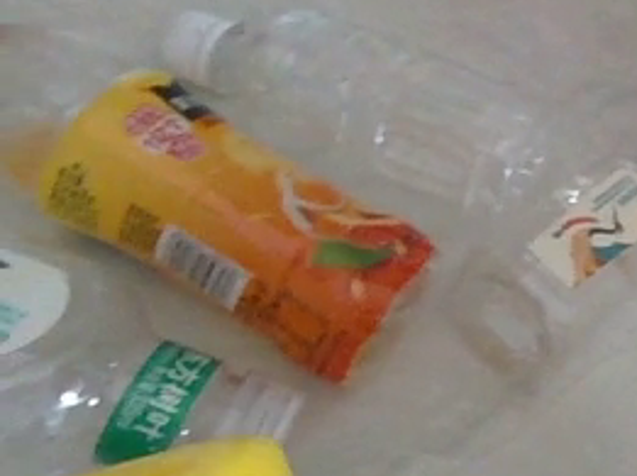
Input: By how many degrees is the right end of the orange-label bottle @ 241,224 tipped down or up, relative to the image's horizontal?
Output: Down by 31 deg.
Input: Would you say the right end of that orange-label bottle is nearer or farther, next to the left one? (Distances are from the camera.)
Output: Nearer.
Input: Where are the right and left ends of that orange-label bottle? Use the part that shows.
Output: 391,315 and 71,122
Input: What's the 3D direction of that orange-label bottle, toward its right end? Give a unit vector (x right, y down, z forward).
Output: [0.81, 0.55, -0.20]
